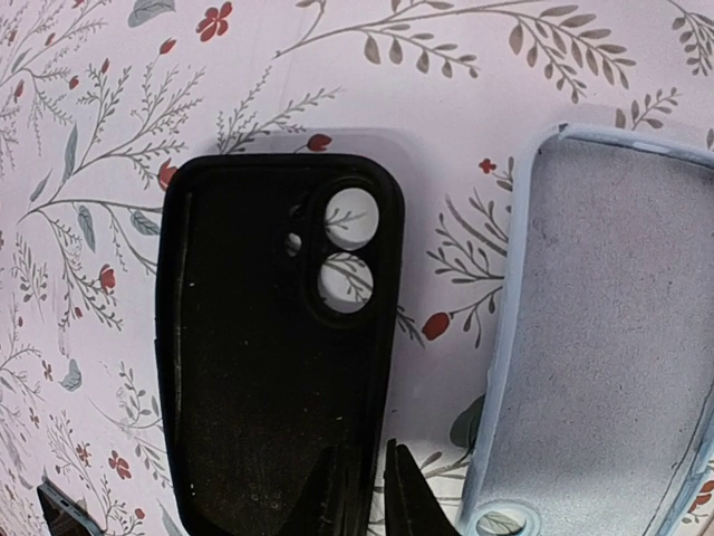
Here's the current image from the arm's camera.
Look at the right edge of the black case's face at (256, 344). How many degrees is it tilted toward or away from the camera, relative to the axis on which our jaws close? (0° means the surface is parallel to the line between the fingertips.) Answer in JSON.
{"direction": "toward", "degrees": 15}

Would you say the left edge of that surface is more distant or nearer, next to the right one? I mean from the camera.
more distant

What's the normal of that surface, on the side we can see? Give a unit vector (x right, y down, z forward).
(-0.26, 0.07, -0.96)

